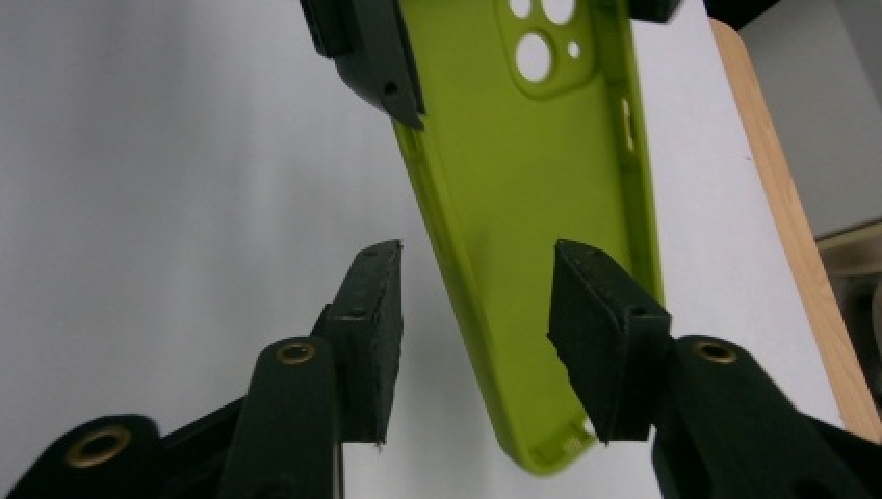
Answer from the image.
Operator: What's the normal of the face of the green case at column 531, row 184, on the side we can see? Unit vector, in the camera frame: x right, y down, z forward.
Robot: x=0.47, y=0.13, z=-0.87
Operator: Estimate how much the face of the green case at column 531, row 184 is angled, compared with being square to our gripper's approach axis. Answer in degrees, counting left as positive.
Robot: -28
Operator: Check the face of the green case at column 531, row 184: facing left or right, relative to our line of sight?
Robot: right
